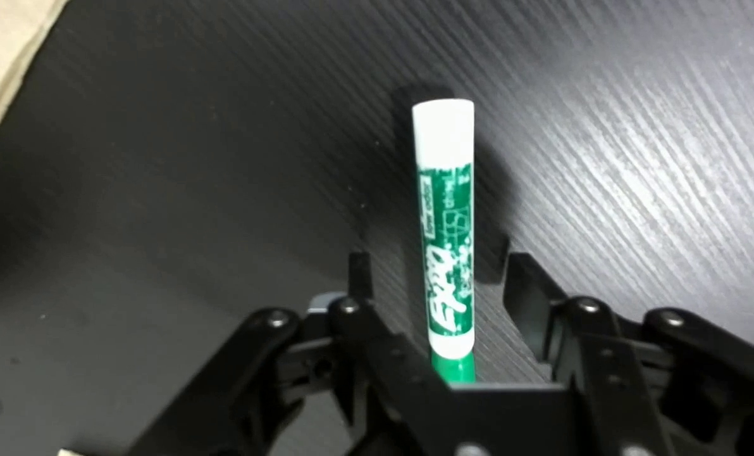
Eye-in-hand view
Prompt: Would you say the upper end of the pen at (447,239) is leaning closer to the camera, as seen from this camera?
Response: yep

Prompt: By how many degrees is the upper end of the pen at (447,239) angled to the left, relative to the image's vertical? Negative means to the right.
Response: 2

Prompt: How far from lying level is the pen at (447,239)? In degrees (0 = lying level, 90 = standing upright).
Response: 1°

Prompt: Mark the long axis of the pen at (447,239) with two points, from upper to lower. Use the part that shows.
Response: (442,98) and (452,382)

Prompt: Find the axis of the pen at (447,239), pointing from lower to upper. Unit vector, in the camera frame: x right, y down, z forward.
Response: [-0.10, -0.90, -0.42]

